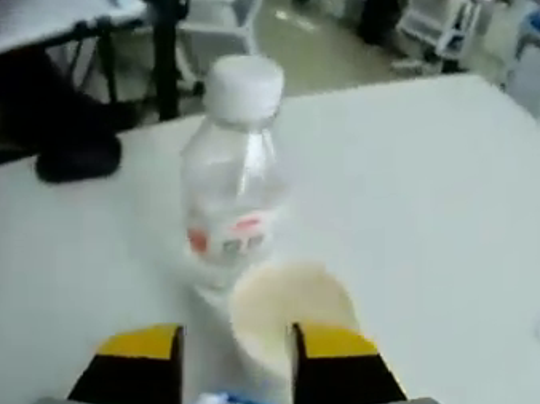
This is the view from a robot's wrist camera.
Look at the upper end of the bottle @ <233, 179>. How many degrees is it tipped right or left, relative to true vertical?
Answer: right by 1 degree
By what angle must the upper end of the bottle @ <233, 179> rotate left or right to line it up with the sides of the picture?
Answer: turn it left by 6 degrees
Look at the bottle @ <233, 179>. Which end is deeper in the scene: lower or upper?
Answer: the lower end
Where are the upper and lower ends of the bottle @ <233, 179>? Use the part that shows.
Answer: <245, 54> and <219, 303>
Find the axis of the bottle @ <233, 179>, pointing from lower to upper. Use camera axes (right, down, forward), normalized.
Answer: [0.15, -0.82, -0.55]
